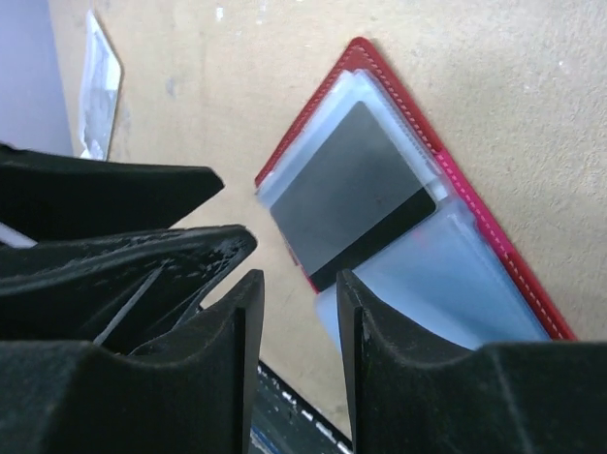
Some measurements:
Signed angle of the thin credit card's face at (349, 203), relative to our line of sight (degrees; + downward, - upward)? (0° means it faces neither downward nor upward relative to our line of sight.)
15

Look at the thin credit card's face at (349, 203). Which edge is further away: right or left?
left

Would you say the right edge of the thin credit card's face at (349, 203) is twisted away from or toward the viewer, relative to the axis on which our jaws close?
toward

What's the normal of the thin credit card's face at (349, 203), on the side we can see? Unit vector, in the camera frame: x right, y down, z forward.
(-0.72, 0.24, -0.65)

